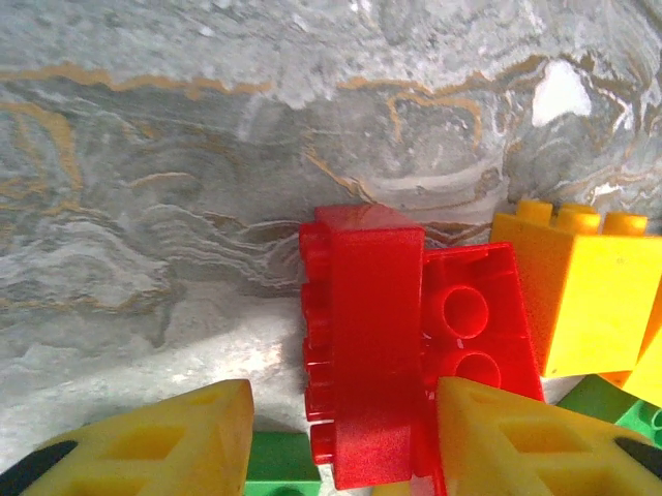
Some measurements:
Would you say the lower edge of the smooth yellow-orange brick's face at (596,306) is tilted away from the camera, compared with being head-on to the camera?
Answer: Yep
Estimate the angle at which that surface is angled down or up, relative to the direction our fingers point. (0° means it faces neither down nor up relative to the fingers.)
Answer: 10 degrees up
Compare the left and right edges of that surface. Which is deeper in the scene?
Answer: Right
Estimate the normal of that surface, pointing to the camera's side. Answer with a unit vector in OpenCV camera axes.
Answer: [0.23, 0.25, -0.94]
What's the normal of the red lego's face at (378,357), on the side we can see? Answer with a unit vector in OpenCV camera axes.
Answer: [0.13, 0.27, -0.95]
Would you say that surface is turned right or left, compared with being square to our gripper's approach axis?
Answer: Right
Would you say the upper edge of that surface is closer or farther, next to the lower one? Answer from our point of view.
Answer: Closer
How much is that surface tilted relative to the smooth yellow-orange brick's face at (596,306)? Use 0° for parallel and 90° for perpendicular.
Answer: 6 degrees
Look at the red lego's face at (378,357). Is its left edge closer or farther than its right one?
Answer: Closer
